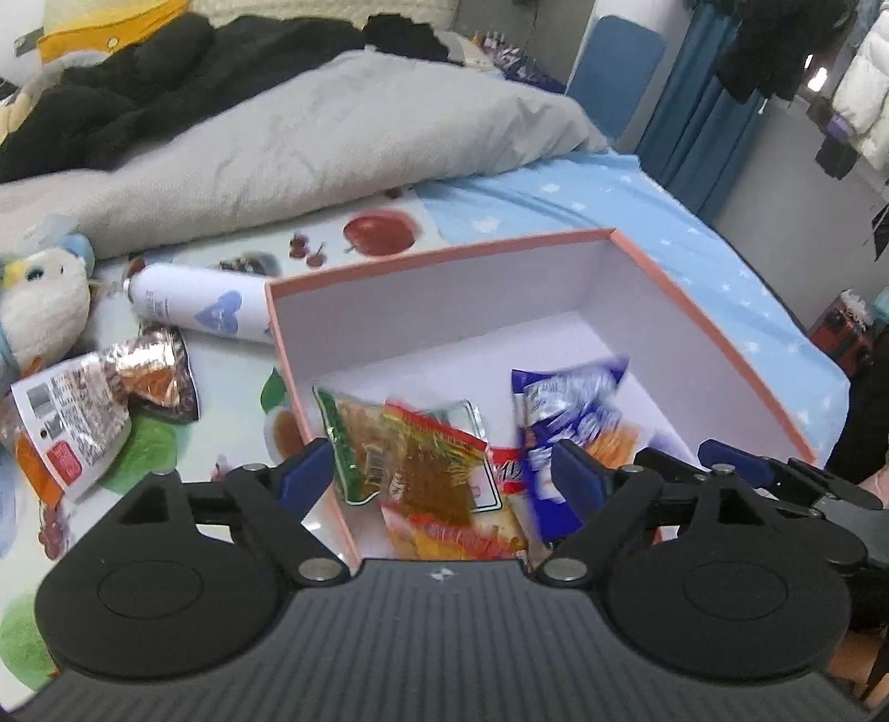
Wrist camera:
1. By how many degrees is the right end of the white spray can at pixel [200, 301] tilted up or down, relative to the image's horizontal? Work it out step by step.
Ends: right [279, 314]; left [122, 287]
Result: Down by 10 degrees
